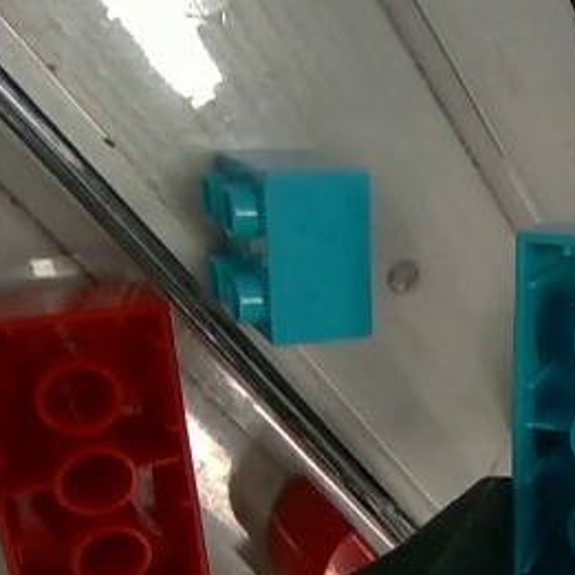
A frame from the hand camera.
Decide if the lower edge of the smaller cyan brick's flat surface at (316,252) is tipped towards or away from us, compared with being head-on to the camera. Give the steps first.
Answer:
Normal (right, down, forward): [0.25, 0.18, -0.95]
Result: away
